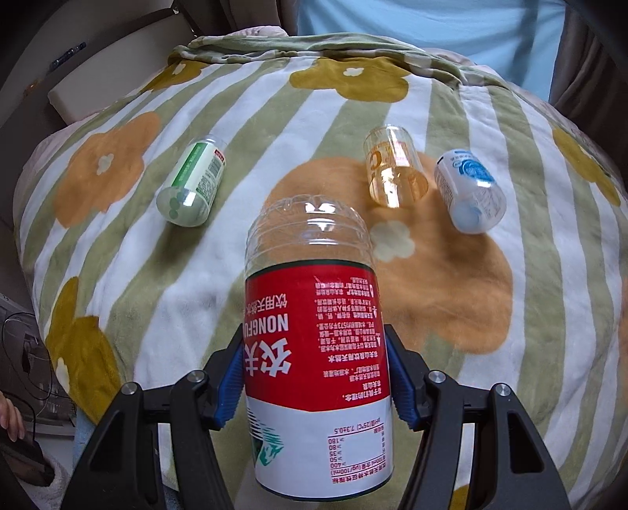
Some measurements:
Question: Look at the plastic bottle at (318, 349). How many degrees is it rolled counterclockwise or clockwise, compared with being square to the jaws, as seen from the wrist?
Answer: Counterclockwise by 3°

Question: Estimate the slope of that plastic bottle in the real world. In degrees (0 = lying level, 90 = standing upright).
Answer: 3°

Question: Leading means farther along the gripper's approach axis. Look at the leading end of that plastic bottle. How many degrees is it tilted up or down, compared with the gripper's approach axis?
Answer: Up by 52°

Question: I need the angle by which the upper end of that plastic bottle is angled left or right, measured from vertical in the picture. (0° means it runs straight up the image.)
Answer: Left by 3°

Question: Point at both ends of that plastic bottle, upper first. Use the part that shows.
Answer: (311, 194) and (325, 500)

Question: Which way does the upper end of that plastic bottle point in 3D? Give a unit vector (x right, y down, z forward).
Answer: x=-0.04, y=-0.91, z=0.42

